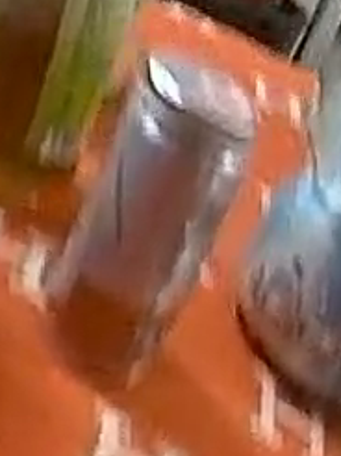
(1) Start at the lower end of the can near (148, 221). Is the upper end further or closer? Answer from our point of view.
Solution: closer
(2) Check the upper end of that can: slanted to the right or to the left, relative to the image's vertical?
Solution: right
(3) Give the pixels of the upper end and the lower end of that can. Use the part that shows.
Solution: (206, 66) and (81, 371)
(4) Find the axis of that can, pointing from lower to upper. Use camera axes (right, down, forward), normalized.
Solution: (0.41, -0.83, -0.39)
